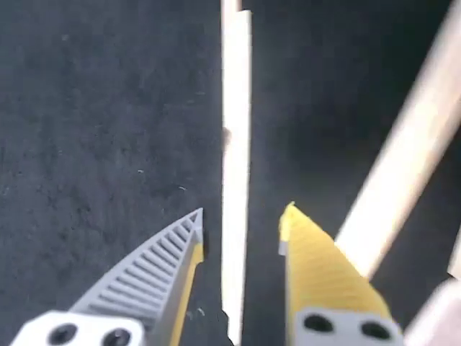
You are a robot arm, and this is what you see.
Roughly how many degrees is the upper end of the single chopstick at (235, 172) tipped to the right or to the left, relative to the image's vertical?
1° to the right

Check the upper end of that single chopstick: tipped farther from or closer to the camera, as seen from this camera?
closer to the camera

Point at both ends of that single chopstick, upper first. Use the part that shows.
(238, 0) and (232, 345)

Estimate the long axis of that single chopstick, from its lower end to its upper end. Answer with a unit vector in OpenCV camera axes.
x=0.02, y=-0.97, z=-0.23

